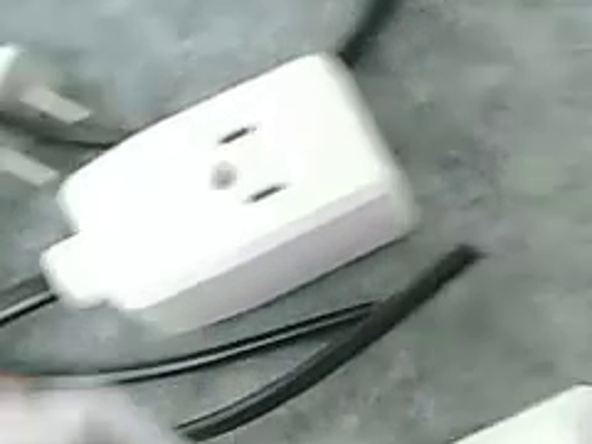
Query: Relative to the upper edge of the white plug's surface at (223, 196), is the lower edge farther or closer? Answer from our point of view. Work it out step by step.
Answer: Normal (right, down, forward): [-0.38, -0.38, -0.84]
Result: closer
